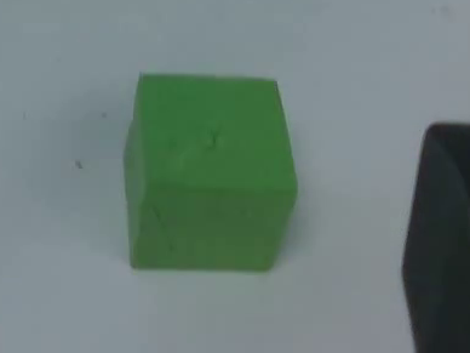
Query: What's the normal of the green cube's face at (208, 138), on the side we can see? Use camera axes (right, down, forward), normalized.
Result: [0.18, -0.60, -0.78]
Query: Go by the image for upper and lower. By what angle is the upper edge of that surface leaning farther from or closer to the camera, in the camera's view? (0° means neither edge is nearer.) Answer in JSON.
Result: {"direction": "farther", "degrees": 39}
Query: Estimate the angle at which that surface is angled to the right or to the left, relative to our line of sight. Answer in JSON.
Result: {"direction": "right", "degrees": 12}
